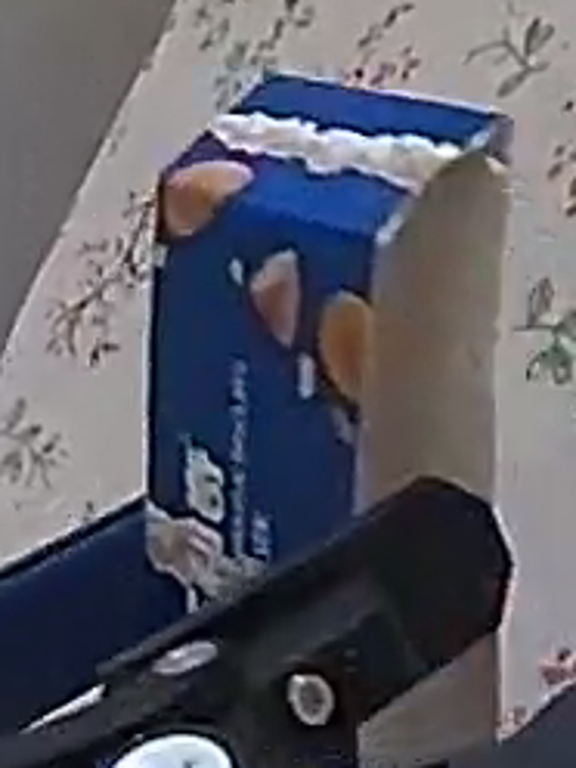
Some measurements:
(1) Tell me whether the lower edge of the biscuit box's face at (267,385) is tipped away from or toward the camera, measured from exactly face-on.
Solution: away from the camera
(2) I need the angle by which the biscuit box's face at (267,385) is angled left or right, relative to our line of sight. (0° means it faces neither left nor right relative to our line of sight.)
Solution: left by 59 degrees
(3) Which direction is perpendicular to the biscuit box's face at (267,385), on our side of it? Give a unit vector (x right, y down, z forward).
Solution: [-0.85, 0.08, -0.53]
